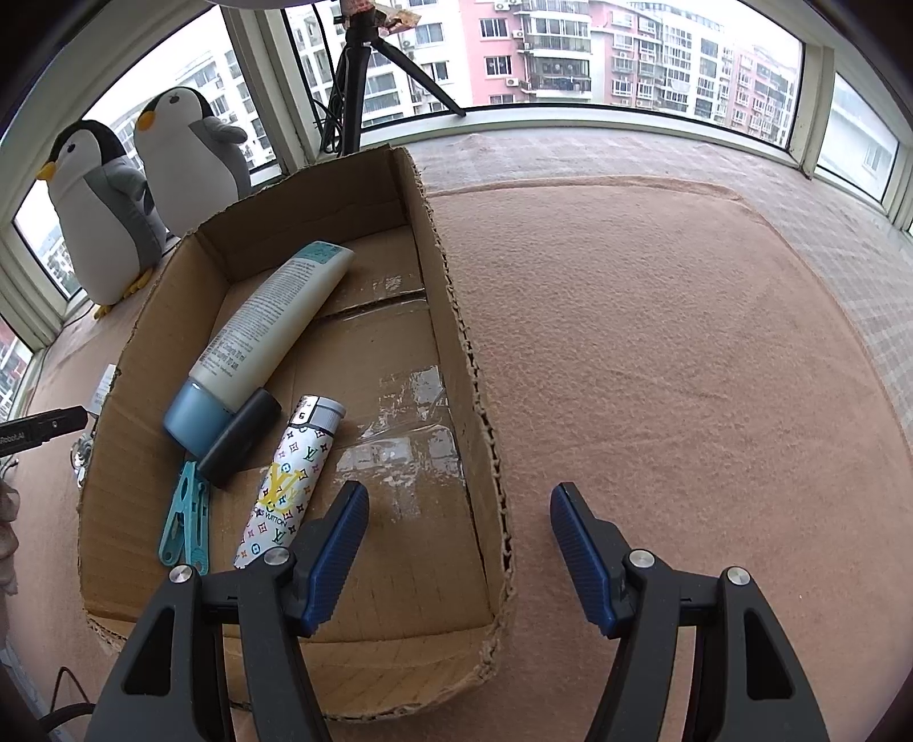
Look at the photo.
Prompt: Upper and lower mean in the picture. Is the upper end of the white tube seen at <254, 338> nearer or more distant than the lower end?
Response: More distant

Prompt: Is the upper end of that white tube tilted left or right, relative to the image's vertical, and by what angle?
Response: 39 degrees right

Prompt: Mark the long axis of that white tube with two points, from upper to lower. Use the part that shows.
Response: <343, 243> and <179, 444>

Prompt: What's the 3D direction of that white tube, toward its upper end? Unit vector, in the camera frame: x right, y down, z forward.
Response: [0.47, -0.76, 0.45]

